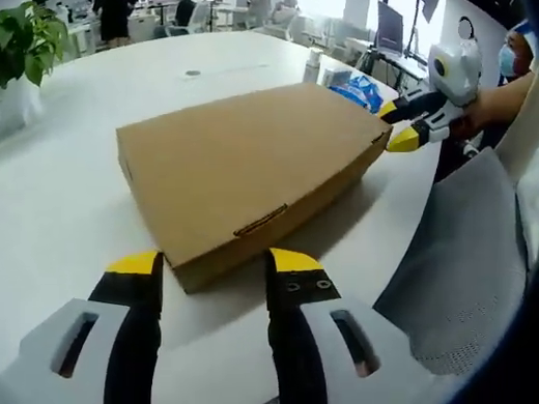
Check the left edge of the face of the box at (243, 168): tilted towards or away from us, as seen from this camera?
towards us
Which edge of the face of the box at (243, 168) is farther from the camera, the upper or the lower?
the upper edge
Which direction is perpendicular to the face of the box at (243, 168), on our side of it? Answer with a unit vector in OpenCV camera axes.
(0.21, -0.60, -0.77)
